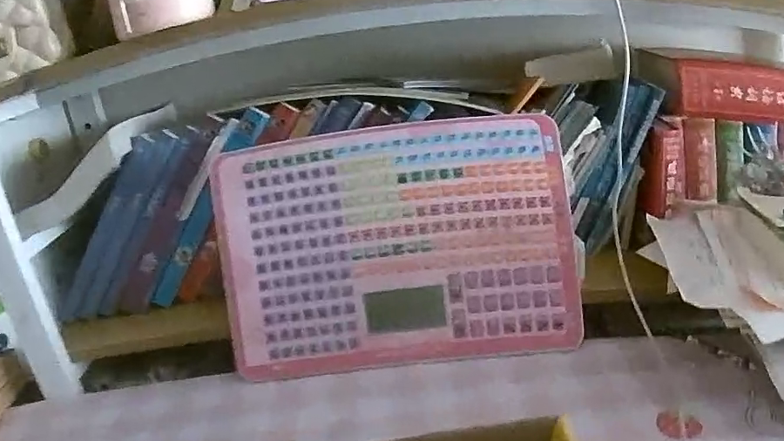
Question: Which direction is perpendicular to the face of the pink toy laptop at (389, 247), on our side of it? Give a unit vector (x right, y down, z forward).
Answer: (-0.04, -0.13, -0.99)

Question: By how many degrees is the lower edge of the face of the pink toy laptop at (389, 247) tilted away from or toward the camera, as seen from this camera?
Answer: toward by 5 degrees

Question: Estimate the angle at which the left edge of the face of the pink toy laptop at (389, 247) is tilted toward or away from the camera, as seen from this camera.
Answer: away by 3 degrees

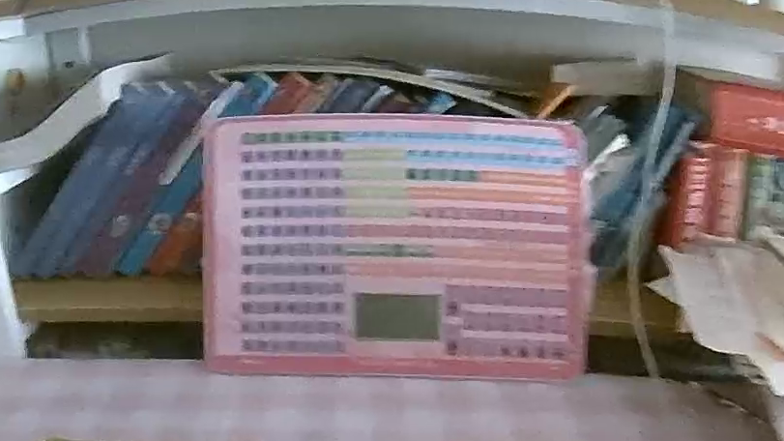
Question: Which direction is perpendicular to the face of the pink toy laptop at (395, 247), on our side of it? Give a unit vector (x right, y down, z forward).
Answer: (0.02, -0.13, -0.99)

